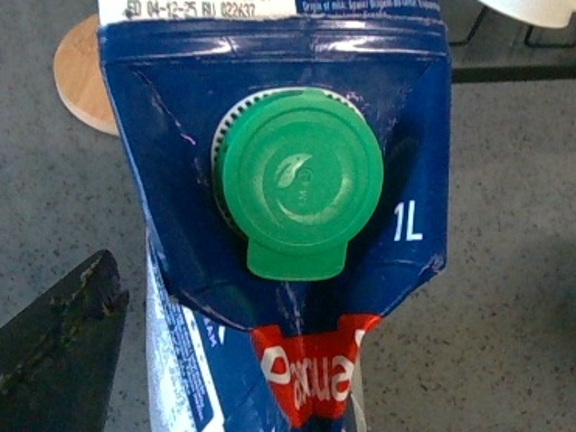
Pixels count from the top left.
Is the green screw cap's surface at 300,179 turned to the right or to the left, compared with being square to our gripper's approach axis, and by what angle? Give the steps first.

Normal (right, down, forward): x=0.16, y=0.11, z=-0.98
Fingers: x=0.03, y=-0.61, z=0.79
Result: To the right by 13 degrees.

